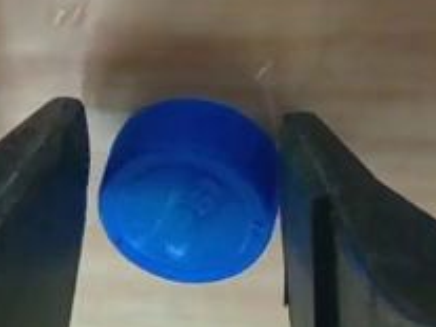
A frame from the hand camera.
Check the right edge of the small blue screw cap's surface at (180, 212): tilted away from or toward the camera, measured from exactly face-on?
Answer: toward
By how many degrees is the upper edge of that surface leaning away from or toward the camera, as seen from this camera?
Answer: toward by 35 deg
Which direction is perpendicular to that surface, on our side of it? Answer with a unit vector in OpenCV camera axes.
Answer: [-0.11, 0.52, -0.84]
